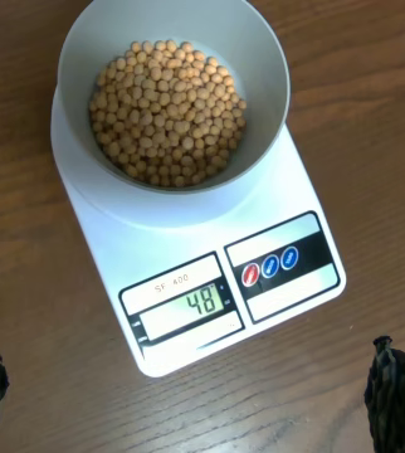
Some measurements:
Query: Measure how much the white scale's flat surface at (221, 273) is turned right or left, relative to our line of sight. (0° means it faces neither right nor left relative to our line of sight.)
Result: Right by 13 degrees.
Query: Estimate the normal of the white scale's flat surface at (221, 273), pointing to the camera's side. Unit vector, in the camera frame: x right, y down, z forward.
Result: [0.18, -0.01, -0.98]
